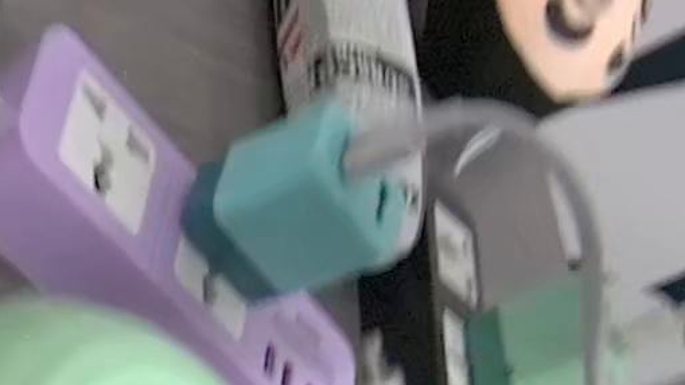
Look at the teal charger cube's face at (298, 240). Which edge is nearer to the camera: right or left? right
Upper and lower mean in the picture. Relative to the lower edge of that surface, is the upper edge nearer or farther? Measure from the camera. nearer
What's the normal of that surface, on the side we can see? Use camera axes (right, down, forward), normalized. [-0.07, 0.70, -0.71]
